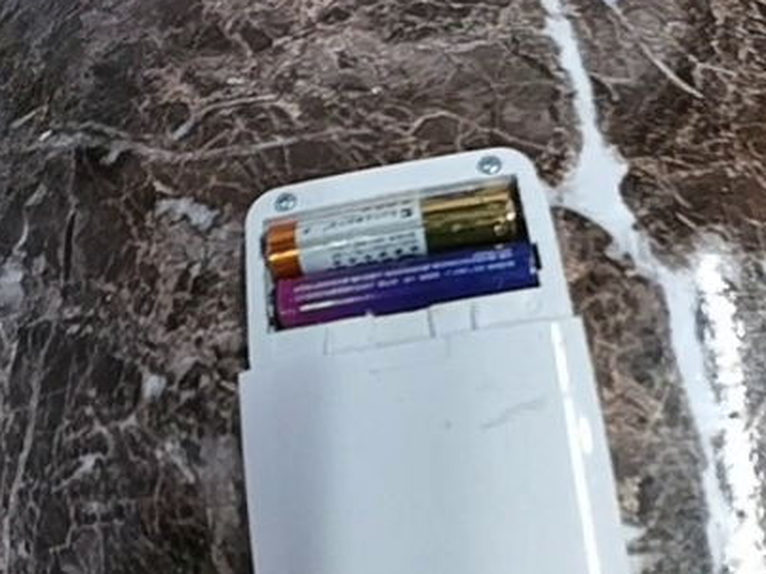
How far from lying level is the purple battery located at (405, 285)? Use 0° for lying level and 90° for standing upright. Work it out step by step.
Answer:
Ends: left (275, 309); right (535, 264)
Axis, right to left (right, down, forward): (-0.98, 0.17, 0.11)
Up: (-0.18, -0.39, -0.90)
Result: 1°
